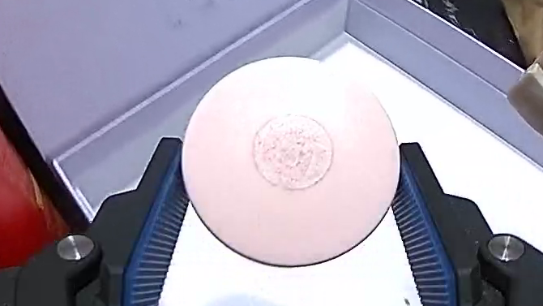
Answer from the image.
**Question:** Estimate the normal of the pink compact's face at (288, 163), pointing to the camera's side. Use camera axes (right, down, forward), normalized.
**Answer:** x=0.01, y=-0.25, z=-0.97

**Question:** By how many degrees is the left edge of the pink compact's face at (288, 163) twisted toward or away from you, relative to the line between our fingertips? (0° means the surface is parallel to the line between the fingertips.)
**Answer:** 1° toward

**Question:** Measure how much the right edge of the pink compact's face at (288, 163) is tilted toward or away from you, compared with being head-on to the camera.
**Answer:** 3° away

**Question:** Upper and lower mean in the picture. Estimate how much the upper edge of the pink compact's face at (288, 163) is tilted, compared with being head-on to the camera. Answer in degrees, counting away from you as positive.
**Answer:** 14

